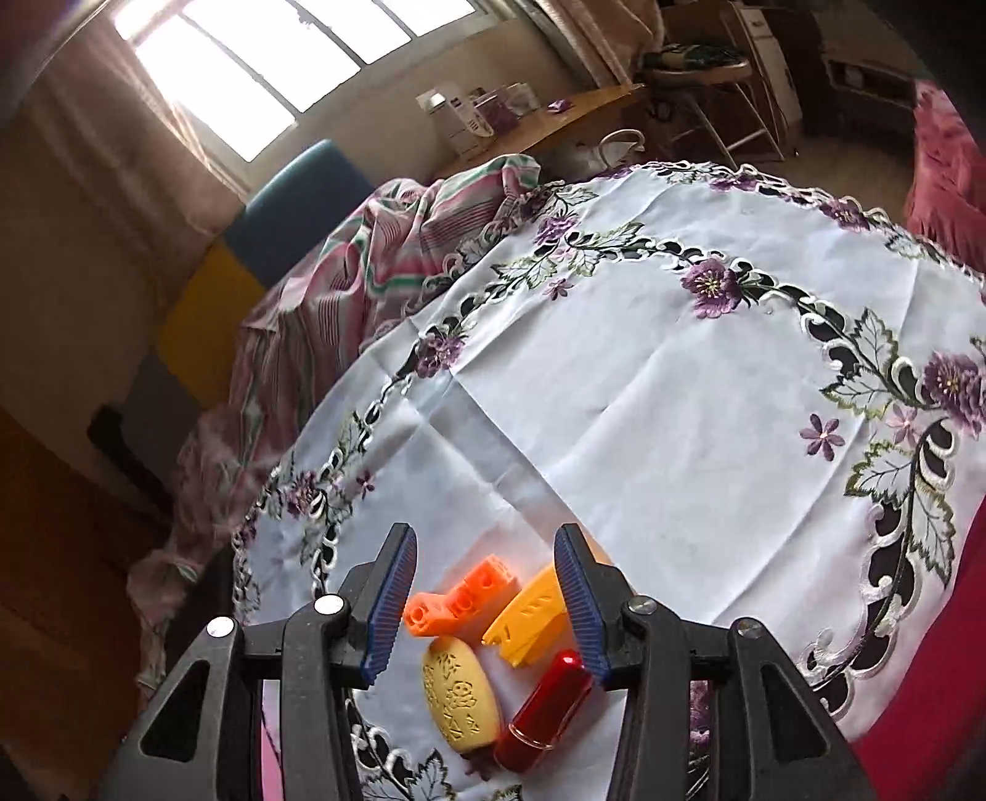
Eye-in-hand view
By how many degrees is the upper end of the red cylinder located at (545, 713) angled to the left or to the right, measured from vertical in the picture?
right by 36 deg

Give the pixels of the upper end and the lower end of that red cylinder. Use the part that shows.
(584, 655) and (502, 767)

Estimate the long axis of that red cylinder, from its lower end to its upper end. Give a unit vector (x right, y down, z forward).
(0.50, -0.80, 0.33)

